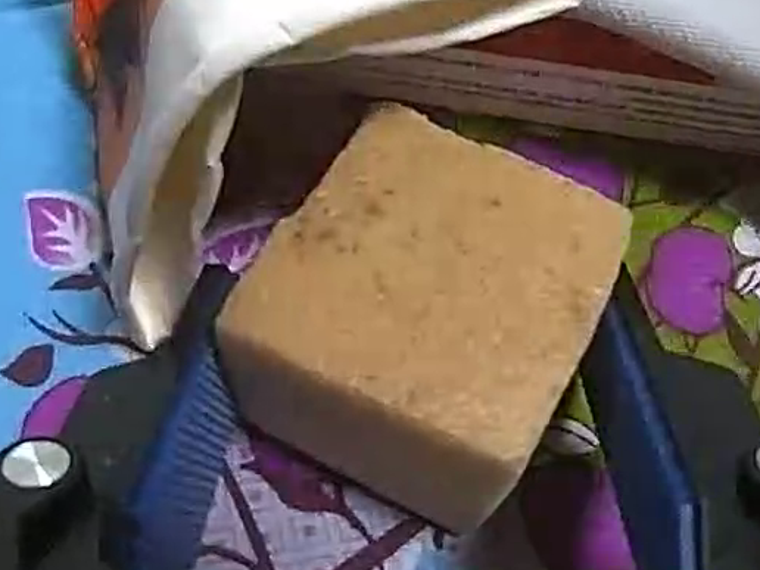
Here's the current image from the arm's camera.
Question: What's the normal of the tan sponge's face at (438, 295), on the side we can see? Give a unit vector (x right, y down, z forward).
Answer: (0.08, -0.41, -0.91)

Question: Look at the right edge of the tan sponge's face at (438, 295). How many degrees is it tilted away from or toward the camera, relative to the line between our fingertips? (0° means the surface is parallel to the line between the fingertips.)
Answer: 6° away

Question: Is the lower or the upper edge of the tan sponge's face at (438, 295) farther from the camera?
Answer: Upper

